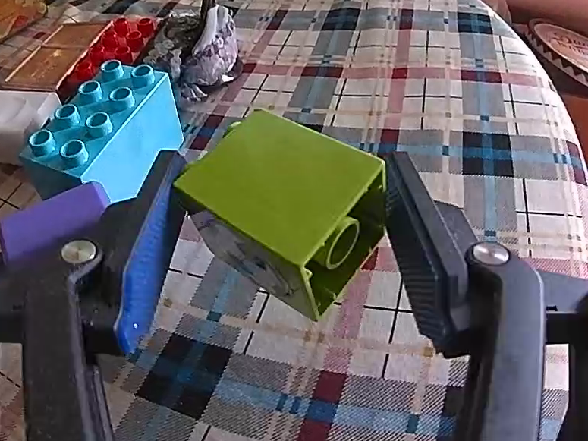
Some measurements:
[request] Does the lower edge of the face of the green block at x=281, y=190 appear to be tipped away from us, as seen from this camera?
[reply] no
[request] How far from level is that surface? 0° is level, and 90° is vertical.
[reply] 6°
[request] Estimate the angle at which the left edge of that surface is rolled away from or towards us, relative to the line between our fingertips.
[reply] 9° away
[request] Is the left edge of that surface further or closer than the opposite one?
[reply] further
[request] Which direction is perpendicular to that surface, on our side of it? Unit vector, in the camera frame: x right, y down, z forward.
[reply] [-0.13, -0.53, -0.84]
